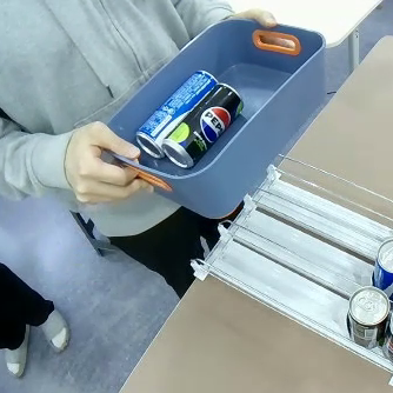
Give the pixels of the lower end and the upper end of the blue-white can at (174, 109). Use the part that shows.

(140, 147) and (210, 73)

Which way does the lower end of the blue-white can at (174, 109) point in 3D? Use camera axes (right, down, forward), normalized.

(-0.61, 0.75, -0.24)

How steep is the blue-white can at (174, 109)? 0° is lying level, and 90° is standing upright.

4°

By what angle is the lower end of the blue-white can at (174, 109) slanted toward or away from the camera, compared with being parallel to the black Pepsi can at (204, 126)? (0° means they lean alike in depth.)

3° away from the camera

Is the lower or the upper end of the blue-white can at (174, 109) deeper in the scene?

The upper end

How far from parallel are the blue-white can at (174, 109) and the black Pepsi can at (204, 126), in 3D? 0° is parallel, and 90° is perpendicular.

3°

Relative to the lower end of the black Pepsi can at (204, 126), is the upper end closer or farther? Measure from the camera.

Farther

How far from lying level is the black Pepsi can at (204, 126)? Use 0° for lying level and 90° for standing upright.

1°

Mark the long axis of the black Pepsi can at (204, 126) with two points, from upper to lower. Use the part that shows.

(237, 92) and (172, 160)

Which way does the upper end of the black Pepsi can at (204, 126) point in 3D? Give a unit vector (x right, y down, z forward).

(0.61, -0.73, 0.29)

